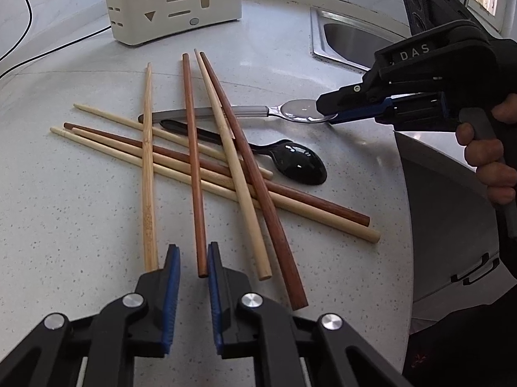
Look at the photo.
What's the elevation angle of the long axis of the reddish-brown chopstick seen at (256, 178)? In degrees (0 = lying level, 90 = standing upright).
0 deg
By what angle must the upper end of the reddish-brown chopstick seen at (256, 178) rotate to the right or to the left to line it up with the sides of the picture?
Turn it to the right by 21 deg
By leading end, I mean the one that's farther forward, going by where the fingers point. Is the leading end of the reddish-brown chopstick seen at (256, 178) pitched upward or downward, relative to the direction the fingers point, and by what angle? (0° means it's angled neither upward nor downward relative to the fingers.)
Upward by 38 deg
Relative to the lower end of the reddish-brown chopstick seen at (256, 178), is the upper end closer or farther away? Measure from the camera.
Farther away
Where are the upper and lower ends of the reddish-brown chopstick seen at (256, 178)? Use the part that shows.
(200, 52) and (300, 308)
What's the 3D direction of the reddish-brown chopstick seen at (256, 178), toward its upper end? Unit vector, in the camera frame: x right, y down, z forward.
[-0.30, -0.80, 0.52]
